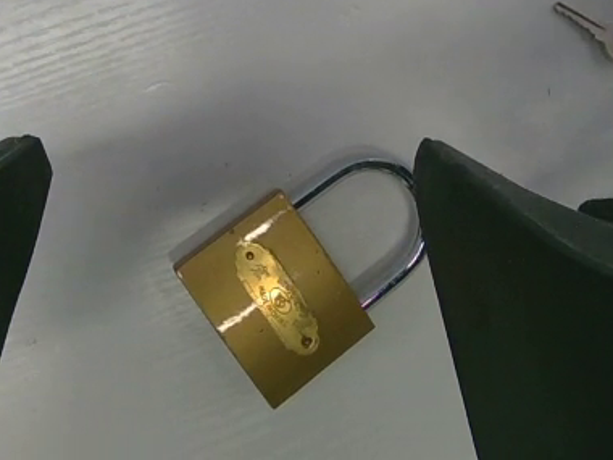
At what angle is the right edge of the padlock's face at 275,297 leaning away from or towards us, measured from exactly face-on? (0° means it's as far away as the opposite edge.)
14 degrees away from us
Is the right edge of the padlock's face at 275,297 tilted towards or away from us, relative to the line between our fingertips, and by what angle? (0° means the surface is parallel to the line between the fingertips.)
12 degrees away from us
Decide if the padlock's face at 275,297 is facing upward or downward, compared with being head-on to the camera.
downward
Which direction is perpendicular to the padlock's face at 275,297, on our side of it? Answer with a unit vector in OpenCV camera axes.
[0.29, 0.17, -0.94]
